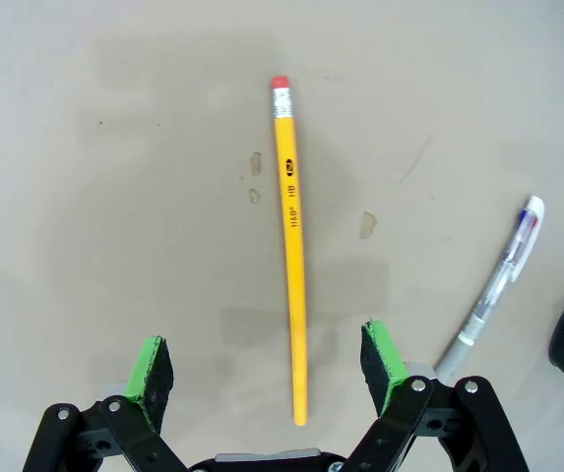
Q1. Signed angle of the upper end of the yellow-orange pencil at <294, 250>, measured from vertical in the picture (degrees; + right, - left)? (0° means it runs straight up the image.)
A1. -4

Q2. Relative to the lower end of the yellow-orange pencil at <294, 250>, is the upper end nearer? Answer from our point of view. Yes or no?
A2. Yes

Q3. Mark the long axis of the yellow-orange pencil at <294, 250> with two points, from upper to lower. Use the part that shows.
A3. <279, 76> and <301, 425>

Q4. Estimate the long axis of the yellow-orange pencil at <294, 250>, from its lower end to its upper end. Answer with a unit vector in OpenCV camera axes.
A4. x=-0.07, y=-0.95, z=-0.31

